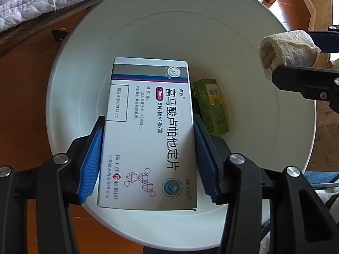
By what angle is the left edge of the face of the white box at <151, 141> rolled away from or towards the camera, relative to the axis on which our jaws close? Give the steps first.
Normal (right, down, forward): x=0.18, y=-0.35, z=-0.92
Line between the fingertips: x=0.99, y=-0.01, z=0.12
Result: 4° towards
